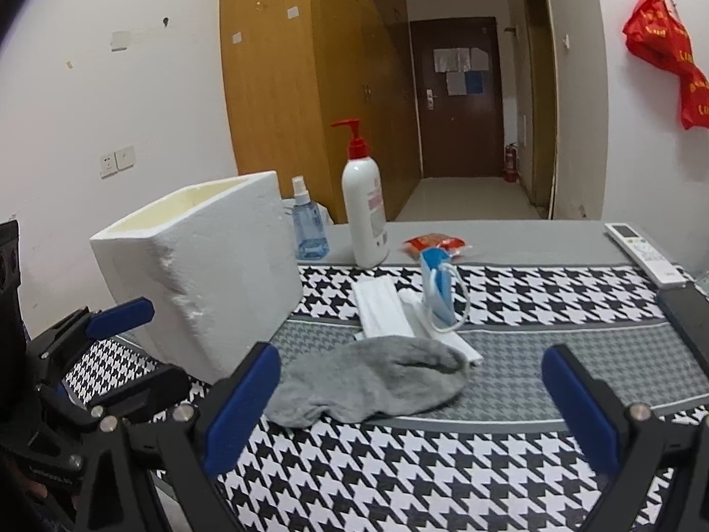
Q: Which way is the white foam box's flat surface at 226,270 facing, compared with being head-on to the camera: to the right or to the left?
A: To the right.
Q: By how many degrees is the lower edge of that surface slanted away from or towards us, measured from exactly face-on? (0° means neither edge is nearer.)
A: 4° away from us.
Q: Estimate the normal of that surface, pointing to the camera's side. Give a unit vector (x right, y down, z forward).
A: (0.92, 0.03, -0.39)
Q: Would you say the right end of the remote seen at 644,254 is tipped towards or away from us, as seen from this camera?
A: Towards us.
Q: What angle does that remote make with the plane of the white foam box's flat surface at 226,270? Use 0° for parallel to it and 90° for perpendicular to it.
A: 8°.
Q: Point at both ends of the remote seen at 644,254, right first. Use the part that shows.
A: 680,290 and 606,221
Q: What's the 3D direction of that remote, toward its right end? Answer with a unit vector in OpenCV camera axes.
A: (-0.22, 0.49, -0.84)
